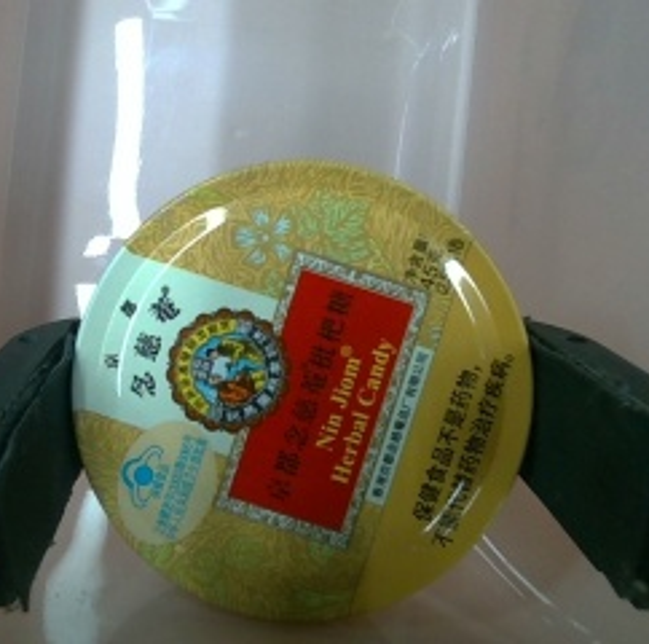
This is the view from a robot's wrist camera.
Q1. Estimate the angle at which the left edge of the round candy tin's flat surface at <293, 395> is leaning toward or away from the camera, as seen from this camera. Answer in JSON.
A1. {"direction": "toward", "degrees": 5}

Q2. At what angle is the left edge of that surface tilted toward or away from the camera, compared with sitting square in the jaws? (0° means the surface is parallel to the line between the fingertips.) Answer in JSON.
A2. {"direction": "away", "degrees": 1}

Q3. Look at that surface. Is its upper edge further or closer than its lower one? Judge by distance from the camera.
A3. Closer.

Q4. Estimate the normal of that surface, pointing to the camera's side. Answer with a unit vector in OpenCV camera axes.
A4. (0.14, 0.08, -0.99)

